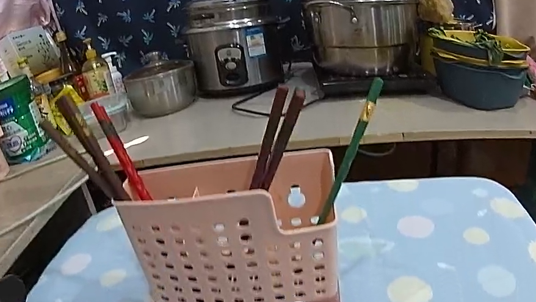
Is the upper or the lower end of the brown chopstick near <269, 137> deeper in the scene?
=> the lower end
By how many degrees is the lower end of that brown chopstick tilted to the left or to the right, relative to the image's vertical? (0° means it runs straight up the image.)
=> to the left by 16 degrees
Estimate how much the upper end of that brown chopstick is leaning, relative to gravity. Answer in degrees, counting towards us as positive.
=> 1
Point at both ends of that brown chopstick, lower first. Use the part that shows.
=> <254, 190> and <283, 85>
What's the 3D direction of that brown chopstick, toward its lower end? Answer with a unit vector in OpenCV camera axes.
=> [-0.26, 0.89, 0.38]
